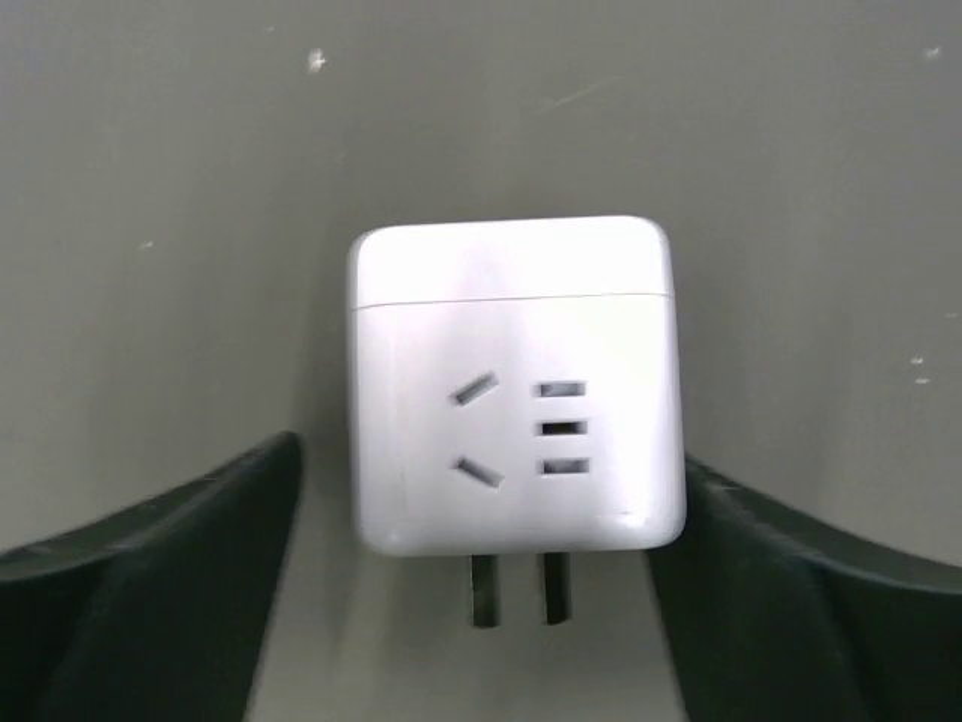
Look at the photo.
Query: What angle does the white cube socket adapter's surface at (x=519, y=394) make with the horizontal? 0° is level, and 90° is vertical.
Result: 1°
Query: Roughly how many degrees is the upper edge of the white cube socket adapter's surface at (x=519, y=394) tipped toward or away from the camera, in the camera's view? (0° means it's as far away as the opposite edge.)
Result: 2° away
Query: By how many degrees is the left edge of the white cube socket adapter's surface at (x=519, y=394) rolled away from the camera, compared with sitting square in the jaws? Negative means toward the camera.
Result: 5
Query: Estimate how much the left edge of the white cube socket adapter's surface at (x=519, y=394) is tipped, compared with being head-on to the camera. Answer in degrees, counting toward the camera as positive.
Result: 0
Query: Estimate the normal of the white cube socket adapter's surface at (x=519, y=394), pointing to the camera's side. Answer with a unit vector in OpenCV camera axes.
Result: [-0.06, -0.09, -0.99]
